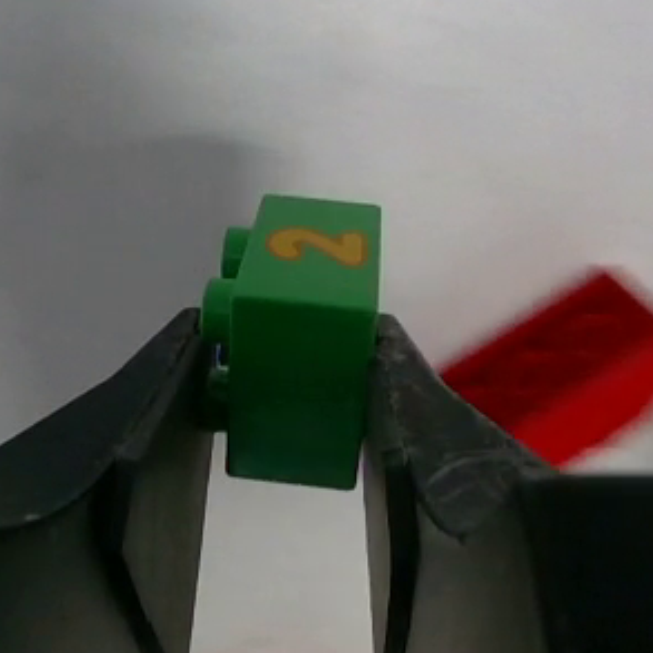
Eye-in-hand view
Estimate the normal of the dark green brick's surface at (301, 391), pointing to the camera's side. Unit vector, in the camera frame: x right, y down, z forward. [-0.05, 0.44, -0.90]
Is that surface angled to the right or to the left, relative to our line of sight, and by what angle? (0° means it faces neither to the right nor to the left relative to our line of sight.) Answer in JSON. {"direction": "left", "degrees": 5}
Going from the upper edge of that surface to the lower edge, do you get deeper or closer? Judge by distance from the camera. Deeper.
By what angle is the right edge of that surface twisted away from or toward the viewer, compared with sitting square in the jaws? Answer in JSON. {"direction": "toward", "degrees": 2}
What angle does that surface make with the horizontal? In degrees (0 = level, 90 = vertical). 15°.
